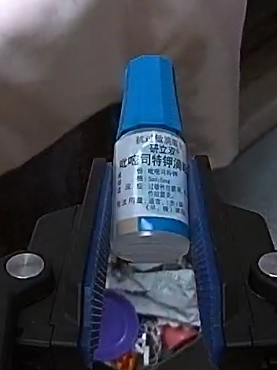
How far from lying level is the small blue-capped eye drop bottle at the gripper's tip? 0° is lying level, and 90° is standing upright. 7°.
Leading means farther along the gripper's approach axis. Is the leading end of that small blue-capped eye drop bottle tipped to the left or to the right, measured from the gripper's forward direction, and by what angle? 0°.
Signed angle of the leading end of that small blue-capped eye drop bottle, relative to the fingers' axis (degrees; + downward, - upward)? -29
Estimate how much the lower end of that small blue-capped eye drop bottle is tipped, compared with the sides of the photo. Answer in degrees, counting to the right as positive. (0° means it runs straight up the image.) 0
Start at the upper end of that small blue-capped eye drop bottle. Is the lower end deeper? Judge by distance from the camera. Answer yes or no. No.
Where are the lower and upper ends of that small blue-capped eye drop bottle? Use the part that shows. (x=152, y=263) and (x=150, y=55)
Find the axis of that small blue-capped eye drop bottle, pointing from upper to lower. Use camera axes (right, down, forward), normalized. (-0.01, 0.86, -0.52)
